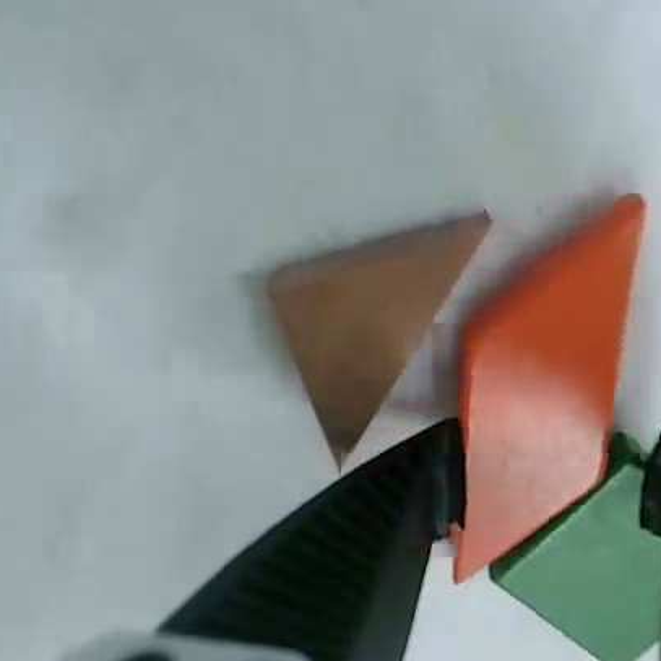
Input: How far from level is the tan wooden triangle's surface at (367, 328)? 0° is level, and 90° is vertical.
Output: 5 degrees
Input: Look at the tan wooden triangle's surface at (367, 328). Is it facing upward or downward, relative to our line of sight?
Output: downward
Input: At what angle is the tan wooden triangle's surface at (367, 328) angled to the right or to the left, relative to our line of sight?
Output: to the left by 1 degree
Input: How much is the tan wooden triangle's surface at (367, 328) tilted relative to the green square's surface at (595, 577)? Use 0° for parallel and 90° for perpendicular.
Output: 4 degrees
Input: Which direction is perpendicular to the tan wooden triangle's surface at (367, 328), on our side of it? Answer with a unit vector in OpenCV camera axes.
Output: [-0.06, 0.44, -0.89]
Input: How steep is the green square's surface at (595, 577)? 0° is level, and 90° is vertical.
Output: 2 degrees
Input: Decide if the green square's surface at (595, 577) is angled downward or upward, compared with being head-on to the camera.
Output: downward
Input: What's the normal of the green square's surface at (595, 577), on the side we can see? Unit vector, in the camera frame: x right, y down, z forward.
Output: [-0.12, 0.41, -0.90]
